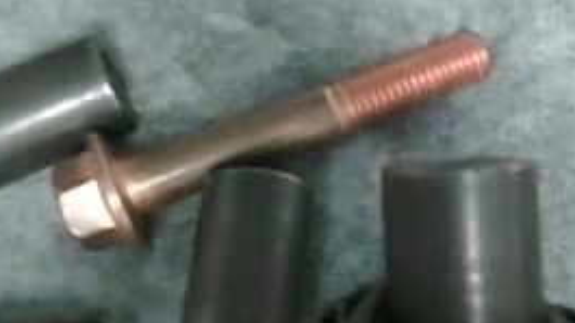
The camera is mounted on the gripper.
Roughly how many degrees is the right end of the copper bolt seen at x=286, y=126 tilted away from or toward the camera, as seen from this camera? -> away from the camera by 4 deg
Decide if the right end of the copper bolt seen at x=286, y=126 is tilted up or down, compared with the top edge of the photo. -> up
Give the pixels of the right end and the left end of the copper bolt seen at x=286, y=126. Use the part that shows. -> x=489, y=49 and x=59, y=212
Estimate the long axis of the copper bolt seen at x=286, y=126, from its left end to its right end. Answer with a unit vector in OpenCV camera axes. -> (0.93, -0.37, 0.05)
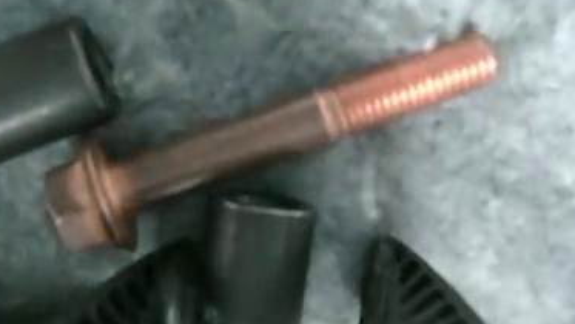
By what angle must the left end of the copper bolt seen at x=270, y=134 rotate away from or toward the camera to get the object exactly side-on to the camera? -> turn it away from the camera by 1 deg
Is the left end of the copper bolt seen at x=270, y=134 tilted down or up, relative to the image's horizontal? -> down
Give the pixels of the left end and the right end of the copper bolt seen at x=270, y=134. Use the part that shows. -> x=50, y=213 and x=495, y=54
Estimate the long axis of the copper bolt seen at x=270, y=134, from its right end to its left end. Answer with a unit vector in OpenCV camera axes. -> (-0.94, 0.34, -0.03)
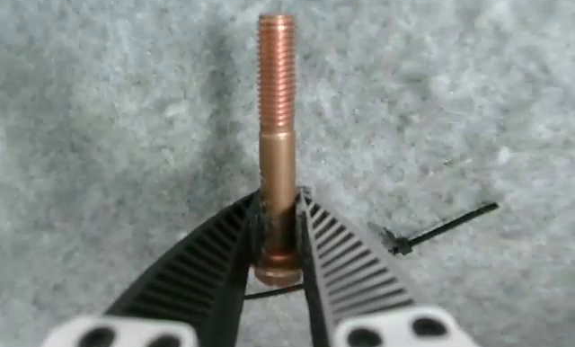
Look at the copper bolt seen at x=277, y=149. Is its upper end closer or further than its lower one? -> closer
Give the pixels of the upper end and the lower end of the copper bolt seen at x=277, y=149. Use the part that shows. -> x=276, y=14 and x=278, y=286
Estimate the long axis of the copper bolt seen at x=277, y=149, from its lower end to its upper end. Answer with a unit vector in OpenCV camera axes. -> (0.00, -0.91, -0.42)
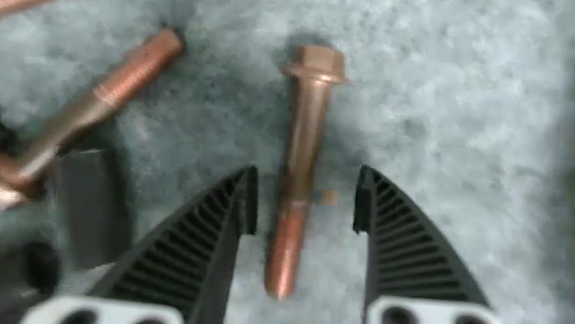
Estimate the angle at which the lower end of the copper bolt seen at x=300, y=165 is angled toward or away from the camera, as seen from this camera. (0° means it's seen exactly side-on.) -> away from the camera by 12 deg
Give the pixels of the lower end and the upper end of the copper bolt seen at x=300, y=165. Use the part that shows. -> x=278, y=298 and x=321, y=45
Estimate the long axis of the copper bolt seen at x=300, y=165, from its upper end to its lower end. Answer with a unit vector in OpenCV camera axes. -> (-0.17, 0.97, 0.19)
